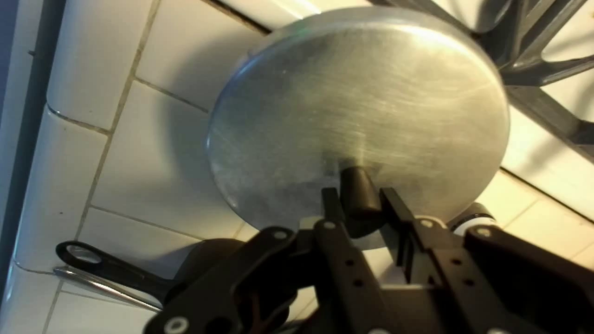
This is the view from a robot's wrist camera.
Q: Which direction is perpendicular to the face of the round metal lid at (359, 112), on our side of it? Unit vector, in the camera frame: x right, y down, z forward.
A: x=-0.01, y=0.65, z=-0.76
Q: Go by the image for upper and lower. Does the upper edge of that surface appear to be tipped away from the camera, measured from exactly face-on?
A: Nope
